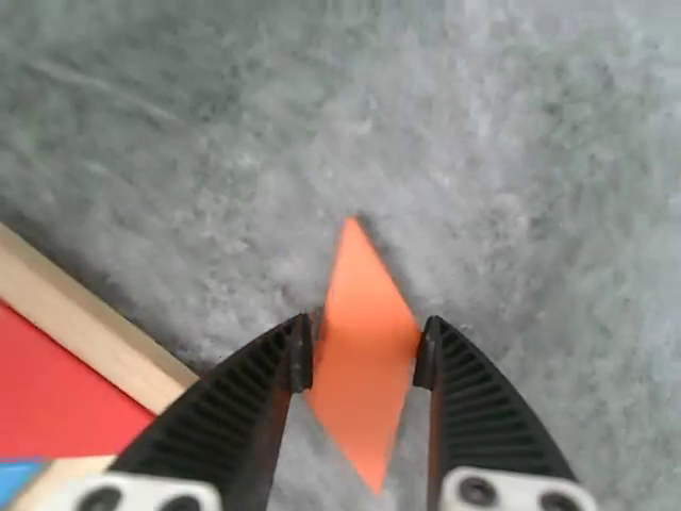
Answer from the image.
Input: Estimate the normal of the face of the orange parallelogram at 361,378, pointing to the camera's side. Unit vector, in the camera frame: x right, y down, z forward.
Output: [0.08, 0.28, -0.96]
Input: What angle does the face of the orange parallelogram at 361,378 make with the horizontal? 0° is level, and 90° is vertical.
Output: 5 deg
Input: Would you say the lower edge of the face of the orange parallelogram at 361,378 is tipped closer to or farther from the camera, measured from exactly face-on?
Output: farther
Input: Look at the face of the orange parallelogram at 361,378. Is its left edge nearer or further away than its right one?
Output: nearer
